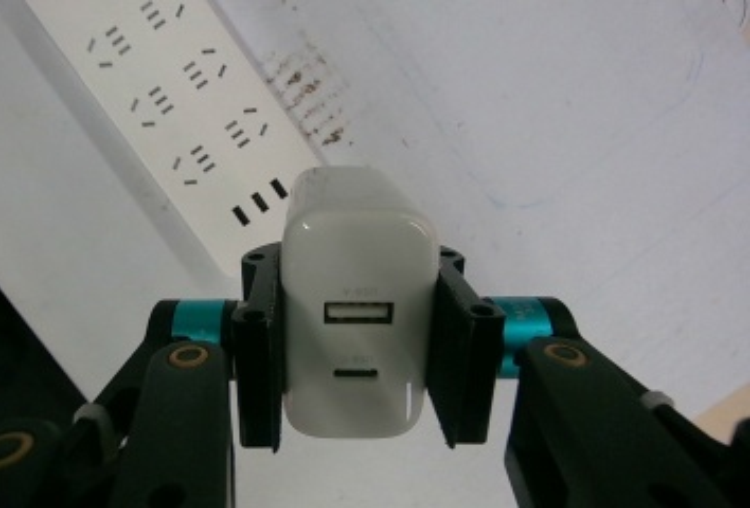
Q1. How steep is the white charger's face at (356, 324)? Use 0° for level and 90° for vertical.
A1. 13°

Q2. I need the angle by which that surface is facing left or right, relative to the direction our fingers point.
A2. left by 1°

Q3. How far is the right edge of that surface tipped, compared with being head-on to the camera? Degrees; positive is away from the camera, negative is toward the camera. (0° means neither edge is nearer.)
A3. 6

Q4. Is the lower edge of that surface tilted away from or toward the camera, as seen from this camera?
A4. away

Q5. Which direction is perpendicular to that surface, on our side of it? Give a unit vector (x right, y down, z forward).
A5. x=0.14, y=0.28, z=-0.95

